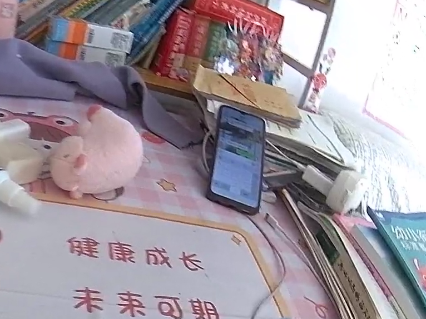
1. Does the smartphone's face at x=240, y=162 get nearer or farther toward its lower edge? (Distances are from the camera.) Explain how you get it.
Normal (right, down, forward): x=0.29, y=-0.54, z=-0.79
Result: Nearer.
